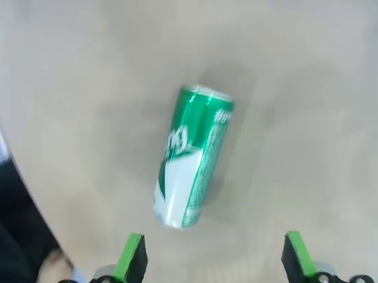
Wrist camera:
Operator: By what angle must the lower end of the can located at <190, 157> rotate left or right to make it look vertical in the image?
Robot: Turn it 14° right
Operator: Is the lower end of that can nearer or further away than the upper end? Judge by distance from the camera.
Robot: Further away
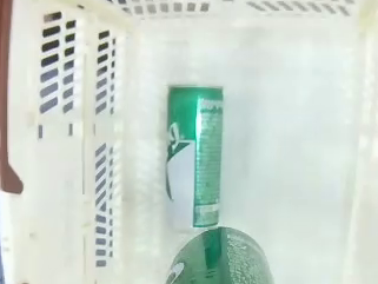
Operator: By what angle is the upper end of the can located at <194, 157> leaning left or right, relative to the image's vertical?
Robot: 0°
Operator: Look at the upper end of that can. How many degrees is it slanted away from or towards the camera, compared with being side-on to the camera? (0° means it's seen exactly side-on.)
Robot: 4° towards the camera
